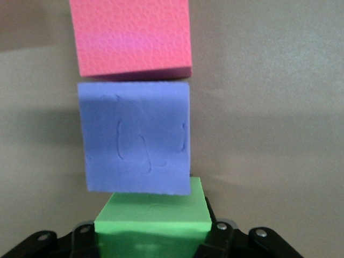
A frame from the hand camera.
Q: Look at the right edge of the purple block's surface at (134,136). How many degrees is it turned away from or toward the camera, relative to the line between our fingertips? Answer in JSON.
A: {"direction": "toward", "degrees": 6}
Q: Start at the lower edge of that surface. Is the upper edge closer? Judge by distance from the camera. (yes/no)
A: Yes.
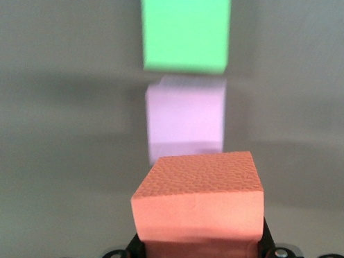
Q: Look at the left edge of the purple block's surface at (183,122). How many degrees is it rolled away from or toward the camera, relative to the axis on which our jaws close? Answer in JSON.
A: {"direction": "away", "degrees": 2}
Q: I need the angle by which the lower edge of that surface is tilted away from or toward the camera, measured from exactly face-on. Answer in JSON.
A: {"direction": "away", "degrees": 20}
